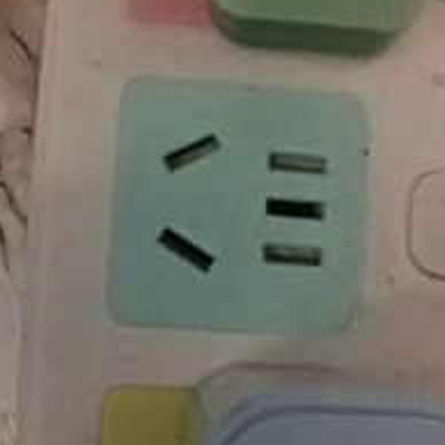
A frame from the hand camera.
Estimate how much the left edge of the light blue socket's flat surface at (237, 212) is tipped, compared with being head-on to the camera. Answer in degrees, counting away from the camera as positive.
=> -5
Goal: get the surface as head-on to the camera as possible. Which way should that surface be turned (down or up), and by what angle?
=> turn it down by 9°
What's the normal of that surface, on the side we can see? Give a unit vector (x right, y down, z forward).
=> [0.07, -0.15, -0.99]
